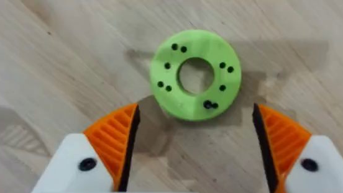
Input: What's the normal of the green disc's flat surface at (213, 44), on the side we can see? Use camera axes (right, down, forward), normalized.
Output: [-0.11, 0.06, -0.99]
